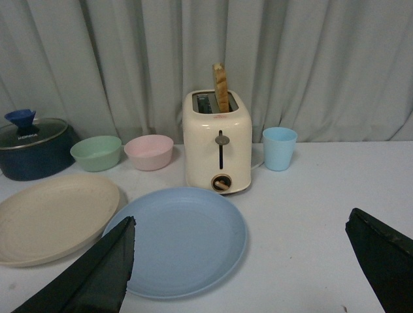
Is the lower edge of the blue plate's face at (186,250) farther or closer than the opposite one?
Closer
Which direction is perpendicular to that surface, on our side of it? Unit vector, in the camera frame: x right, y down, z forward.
x=-0.04, y=-0.87, z=-0.50
